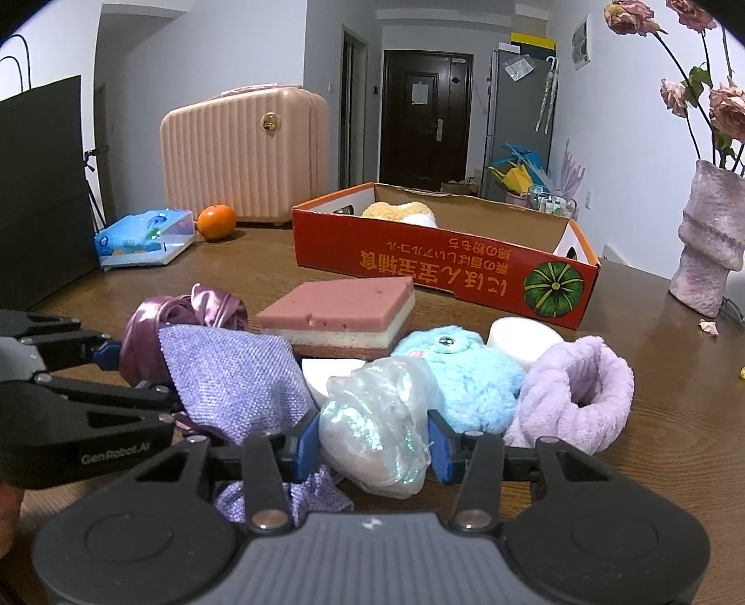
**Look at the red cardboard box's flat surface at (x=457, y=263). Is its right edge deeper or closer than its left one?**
Closer

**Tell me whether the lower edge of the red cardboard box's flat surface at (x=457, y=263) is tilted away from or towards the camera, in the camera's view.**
Away

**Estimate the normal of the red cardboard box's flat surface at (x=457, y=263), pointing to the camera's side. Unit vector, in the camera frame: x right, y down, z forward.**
x=-0.40, y=0.47, z=-0.79

